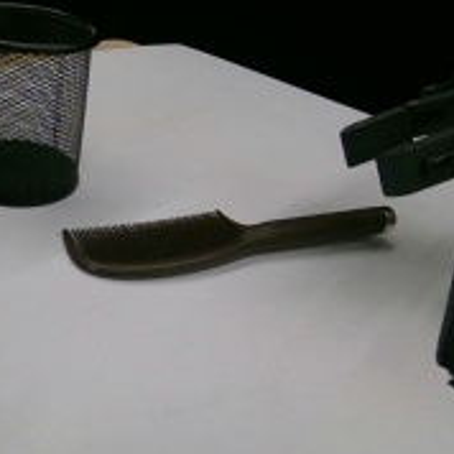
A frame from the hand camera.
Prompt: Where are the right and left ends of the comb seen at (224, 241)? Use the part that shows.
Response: (394, 223) and (66, 257)

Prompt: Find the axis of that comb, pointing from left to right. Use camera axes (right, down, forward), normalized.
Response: x=0.88, y=-0.08, z=0.46

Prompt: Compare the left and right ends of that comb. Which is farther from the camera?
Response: The right end

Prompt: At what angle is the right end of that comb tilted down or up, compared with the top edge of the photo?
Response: 6 deg up

